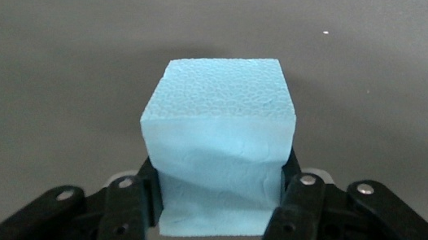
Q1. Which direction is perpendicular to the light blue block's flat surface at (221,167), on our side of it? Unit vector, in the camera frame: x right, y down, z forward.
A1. [-0.04, 0.58, -0.81]

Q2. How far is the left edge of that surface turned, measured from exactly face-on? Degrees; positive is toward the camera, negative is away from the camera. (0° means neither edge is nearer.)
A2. -1

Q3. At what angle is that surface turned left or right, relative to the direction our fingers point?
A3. Right by 2°.

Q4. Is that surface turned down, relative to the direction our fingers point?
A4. Yes.

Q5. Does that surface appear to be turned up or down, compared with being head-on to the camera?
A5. Down.

